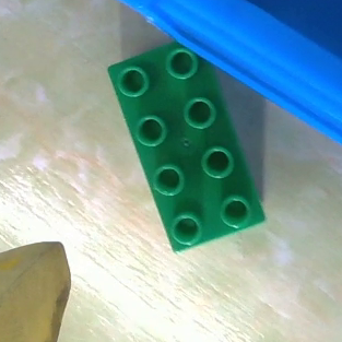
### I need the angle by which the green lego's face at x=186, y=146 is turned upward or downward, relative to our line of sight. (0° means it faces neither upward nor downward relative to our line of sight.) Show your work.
Normal (right, down, forward): x=-0.15, y=0.17, z=-0.97
Result: Down by 7 degrees.

